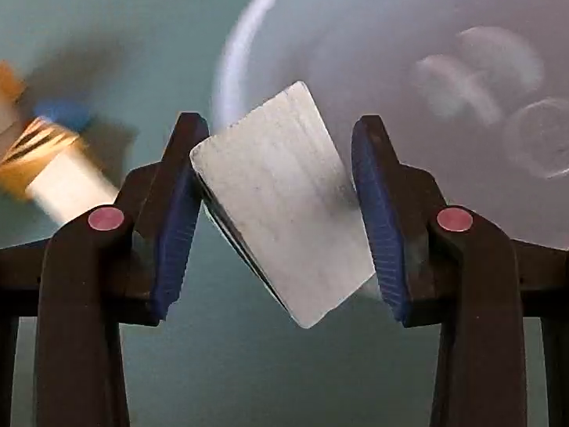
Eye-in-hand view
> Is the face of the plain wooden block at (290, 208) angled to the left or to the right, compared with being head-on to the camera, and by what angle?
23° right
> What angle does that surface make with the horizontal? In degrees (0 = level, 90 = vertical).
57°
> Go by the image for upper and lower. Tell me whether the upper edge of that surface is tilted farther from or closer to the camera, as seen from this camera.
Closer
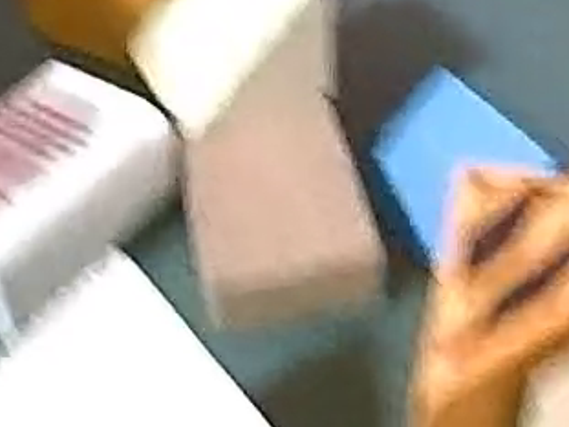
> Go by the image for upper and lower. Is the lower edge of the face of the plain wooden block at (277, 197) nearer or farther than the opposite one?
Nearer
